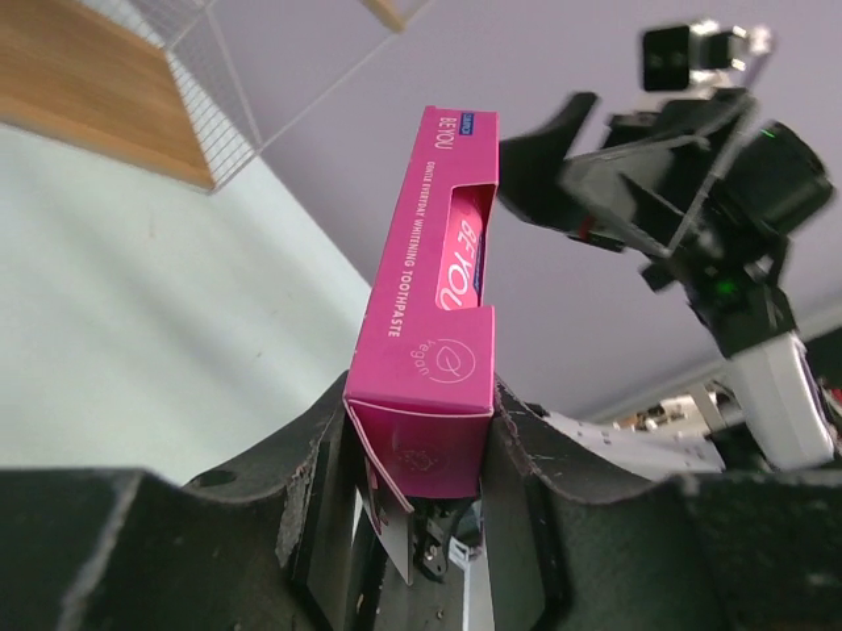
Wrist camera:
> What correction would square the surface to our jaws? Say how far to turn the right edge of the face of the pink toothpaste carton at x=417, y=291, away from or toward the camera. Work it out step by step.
Normal (right, down, forward): [0.00, -0.71, -0.71]
Line between the fingertips: [1.00, -0.01, -0.01]
Result: Turn it 1° toward the camera
